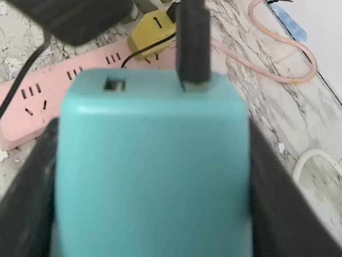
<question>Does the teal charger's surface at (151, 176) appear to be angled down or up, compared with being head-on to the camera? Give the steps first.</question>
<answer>Normal (right, down, forward): [0.10, 0.34, -0.94]
Result: down</answer>
